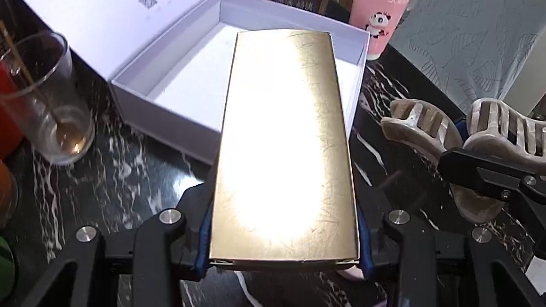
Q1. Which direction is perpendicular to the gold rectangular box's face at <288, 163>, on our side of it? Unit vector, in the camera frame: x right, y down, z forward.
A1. [0.00, -0.43, -0.90]

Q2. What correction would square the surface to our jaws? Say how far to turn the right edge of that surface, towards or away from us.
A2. Turn it 1° towards us.

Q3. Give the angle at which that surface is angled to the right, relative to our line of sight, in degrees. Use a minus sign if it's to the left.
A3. 3

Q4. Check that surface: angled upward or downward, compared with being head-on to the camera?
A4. Up.

